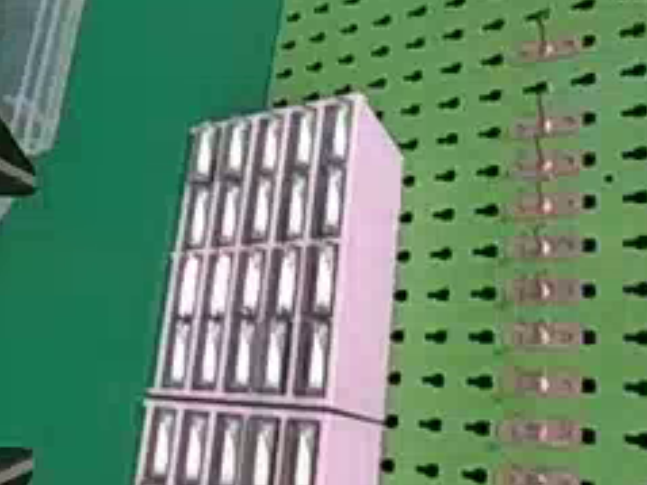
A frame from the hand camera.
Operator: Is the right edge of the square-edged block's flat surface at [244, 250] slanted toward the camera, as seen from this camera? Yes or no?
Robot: Yes.
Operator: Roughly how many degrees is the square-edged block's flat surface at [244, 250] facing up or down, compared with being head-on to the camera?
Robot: Up by 24°.
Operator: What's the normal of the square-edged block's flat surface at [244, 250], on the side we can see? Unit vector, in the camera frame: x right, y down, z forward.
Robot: x=-0.41, y=-0.36, z=-0.84
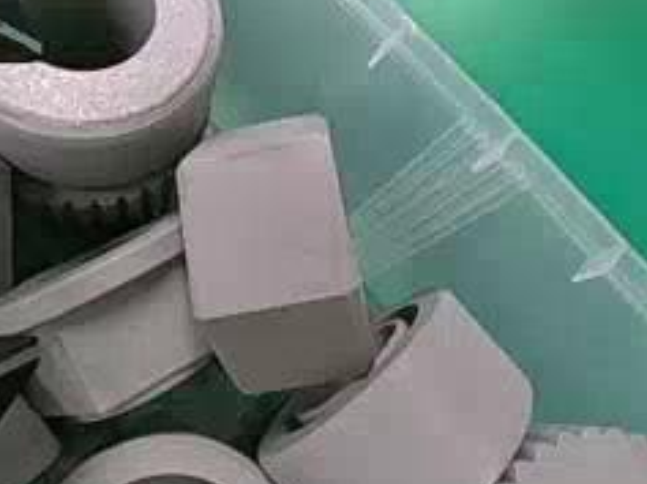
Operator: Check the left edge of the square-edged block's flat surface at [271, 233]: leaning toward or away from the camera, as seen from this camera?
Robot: Away.
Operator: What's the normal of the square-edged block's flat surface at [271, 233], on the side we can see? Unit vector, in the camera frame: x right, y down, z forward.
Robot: x=-0.07, y=-0.21, z=-0.98
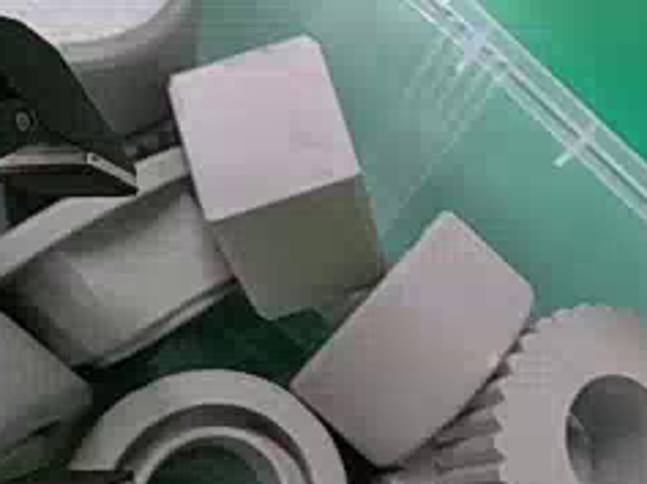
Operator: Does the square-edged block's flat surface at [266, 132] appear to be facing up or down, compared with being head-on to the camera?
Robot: Up.
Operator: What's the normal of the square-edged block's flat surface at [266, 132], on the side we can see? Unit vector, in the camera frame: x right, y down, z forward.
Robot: x=-0.12, y=-0.32, z=-0.94
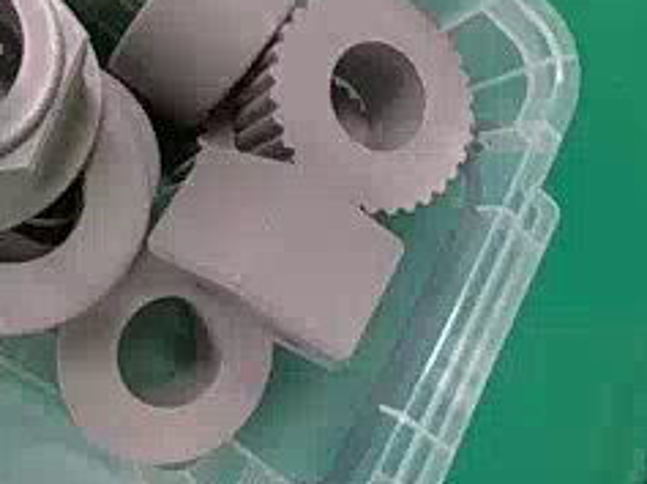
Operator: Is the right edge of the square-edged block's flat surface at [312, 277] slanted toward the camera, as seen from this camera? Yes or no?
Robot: No.
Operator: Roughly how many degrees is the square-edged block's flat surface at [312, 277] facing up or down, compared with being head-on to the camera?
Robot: Up by 1°.
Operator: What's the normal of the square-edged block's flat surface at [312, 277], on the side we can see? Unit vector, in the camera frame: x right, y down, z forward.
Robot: x=0.46, y=-0.06, z=-0.89
